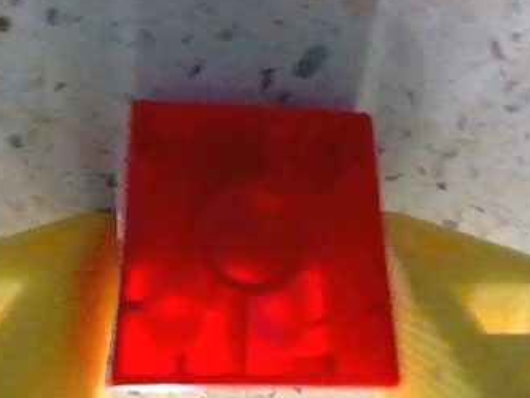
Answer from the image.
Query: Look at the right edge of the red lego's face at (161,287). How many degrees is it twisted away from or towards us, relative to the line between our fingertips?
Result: Away by 7°.
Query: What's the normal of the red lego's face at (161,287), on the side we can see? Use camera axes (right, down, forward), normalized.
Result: [0.16, -0.09, -0.98]
